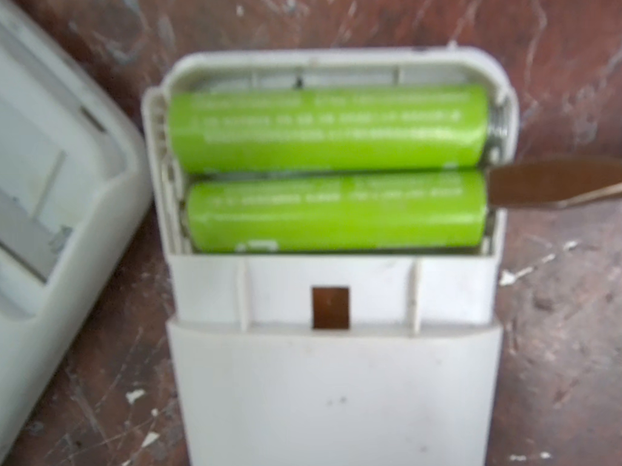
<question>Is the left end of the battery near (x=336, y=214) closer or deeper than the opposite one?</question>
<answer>deeper</answer>
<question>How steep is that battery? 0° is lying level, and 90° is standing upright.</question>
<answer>2 deg</answer>
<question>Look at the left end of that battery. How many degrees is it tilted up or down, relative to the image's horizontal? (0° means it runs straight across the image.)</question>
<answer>3 deg down</answer>
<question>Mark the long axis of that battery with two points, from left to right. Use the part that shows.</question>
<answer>(x=186, y=222) and (x=486, y=206)</answer>
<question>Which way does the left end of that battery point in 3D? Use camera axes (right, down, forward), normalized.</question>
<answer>(-0.98, 0.05, 0.19)</answer>
